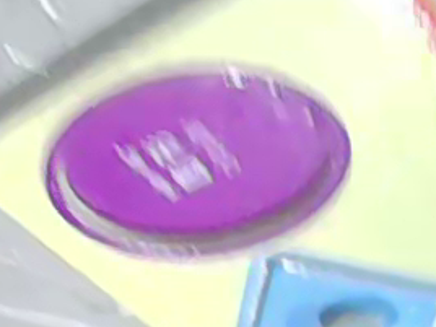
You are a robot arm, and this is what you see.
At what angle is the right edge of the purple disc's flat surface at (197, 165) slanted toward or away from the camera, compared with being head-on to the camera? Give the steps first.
Normal (right, down, forward): x=-0.04, y=0.75, z=-0.67
Result: Toward by 4 deg
